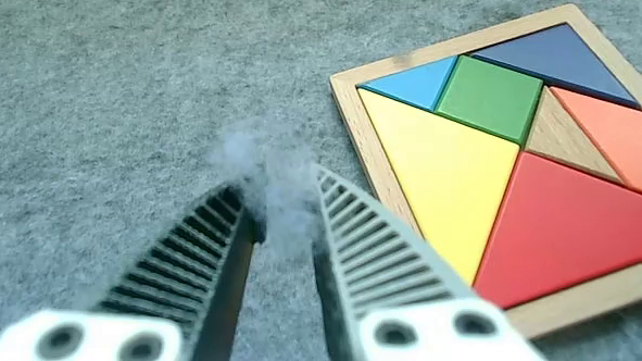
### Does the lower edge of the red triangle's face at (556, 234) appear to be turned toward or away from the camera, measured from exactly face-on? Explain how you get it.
Normal (right, down, forward): x=-0.07, y=-0.44, z=-0.90
Result: toward the camera

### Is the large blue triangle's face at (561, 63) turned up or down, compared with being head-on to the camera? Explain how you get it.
Normal (right, down, forward): x=-0.07, y=-0.46, z=-0.88
Result: up

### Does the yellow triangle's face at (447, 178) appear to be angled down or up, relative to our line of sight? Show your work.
Normal (right, down, forward): x=-0.08, y=-0.44, z=-0.89
Result: up

